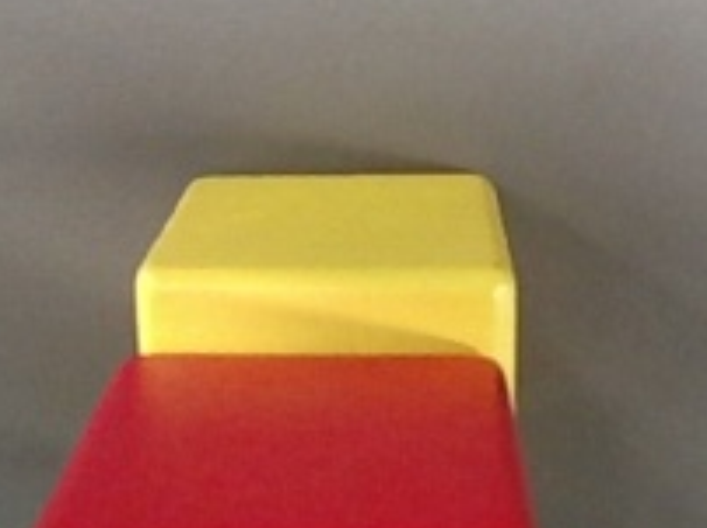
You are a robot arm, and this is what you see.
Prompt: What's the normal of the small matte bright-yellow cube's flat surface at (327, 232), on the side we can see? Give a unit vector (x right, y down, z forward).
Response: x=-0.02, y=-0.93, z=-0.37

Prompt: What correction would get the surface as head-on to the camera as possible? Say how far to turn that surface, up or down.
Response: turn it down by 69°

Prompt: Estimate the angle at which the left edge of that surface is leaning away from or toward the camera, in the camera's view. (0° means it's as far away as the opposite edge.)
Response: away from the camera by 4°

